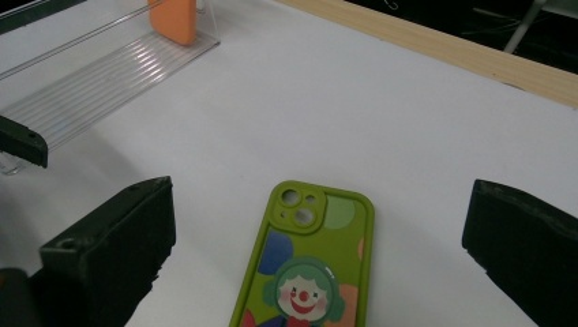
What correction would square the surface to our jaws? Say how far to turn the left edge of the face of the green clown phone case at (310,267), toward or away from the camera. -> turn it toward the camera by 2°
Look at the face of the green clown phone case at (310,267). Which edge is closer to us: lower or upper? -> lower
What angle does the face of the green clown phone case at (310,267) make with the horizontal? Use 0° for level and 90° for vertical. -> 1°
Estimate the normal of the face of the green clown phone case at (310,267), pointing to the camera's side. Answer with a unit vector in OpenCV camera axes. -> (-0.03, -0.59, -0.81)
